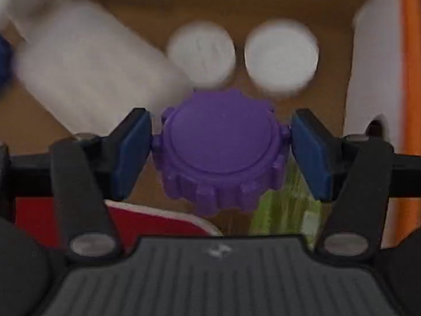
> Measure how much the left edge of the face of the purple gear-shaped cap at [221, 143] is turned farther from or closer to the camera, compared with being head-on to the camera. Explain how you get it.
Normal (right, down, forward): (-0.05, -0.43, -0.90)
Result: 2° farther from the camera
